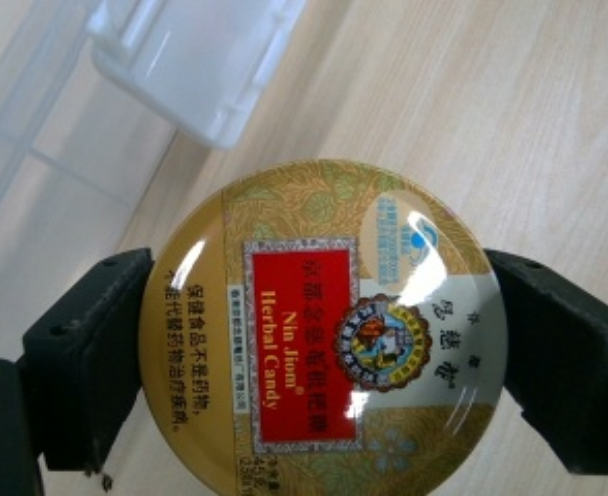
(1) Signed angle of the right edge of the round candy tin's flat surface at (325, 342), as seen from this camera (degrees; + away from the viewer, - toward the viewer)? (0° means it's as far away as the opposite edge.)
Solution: 5
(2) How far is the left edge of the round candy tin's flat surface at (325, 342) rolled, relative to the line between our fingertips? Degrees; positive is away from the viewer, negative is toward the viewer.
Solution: 2
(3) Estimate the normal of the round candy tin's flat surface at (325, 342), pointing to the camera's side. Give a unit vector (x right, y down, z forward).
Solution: x=0.03, y=-0.01, z=-1.00
